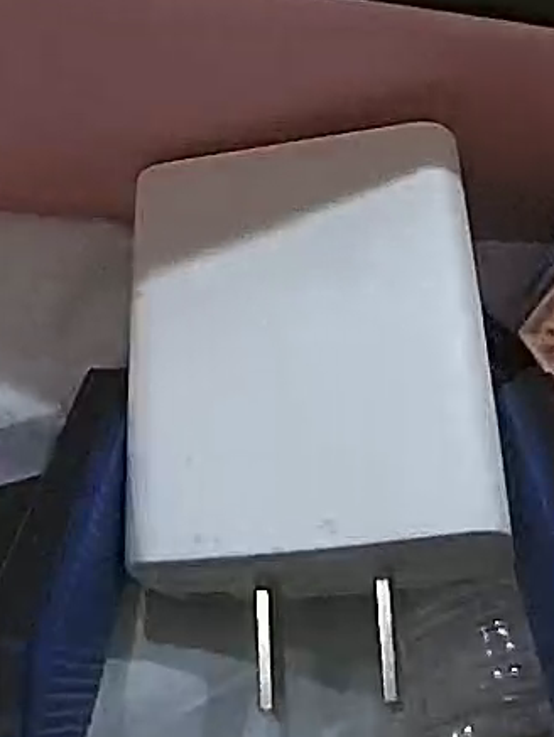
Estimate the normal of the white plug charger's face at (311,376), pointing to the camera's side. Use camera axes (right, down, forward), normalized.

[-0.26, -0.36, -0.90]

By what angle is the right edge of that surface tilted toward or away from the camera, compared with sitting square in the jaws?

14 deg toward the camera

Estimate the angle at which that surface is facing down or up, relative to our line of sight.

21 deg up

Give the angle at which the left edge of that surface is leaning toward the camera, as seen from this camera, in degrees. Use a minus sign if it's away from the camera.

-14

